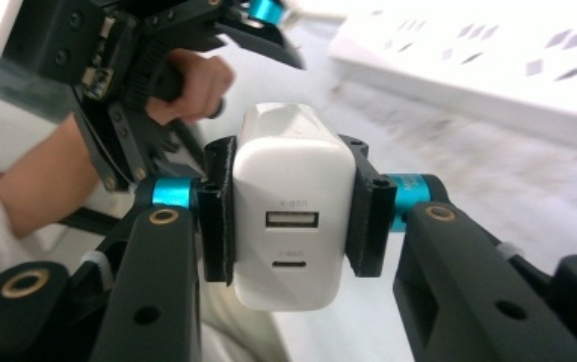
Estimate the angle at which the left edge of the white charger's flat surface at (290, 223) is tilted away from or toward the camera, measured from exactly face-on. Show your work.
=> Normal (right, down, forward): x=0.08, y=0.34, z=-0.94
Result: 5° toward.
